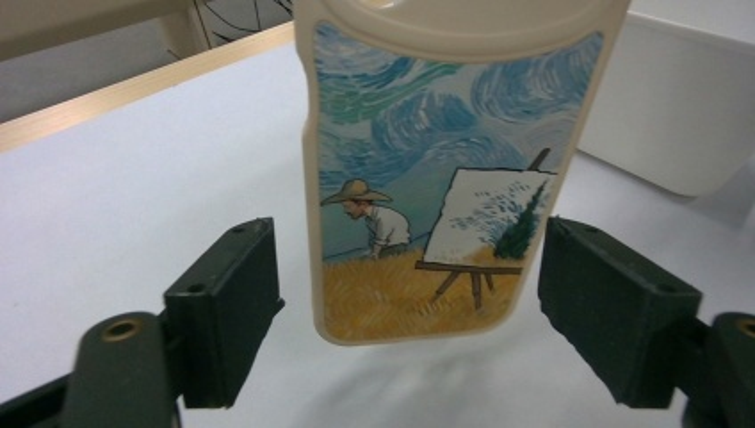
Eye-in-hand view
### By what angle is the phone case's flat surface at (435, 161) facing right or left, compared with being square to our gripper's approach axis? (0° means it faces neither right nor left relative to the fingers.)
Right by 9°.

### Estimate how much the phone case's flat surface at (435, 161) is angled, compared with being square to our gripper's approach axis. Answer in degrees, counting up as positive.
-14

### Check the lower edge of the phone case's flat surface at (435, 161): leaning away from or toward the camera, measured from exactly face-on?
Away.

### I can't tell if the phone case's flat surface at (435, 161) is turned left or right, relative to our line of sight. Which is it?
Right.

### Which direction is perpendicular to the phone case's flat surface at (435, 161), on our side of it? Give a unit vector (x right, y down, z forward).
[0.15, 0.53, -0.83]

